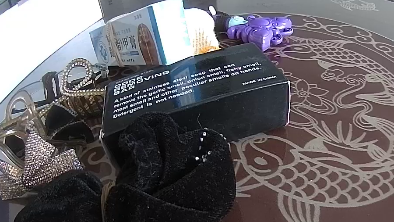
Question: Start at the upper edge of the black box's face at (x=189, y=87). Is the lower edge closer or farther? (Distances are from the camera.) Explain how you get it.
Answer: Normal (right, down, forward): x=-0.19, y=-0.77, z=-0.61
Result: Closer.

